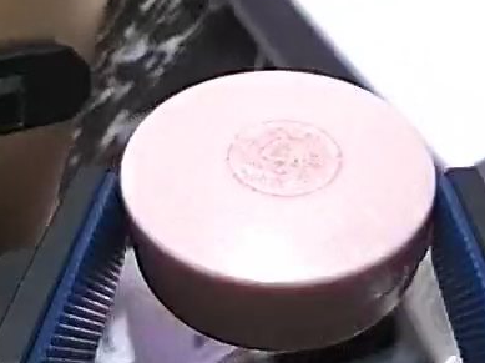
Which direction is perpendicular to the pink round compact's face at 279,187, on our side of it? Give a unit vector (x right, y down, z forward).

[-0.03, -0.64, -0.77]

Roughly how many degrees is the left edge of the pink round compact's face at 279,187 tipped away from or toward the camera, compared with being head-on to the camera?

0 degrees

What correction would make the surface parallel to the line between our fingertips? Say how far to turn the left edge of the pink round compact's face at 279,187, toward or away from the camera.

0 degrees

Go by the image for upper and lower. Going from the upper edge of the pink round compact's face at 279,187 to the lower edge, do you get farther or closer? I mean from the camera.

Closer

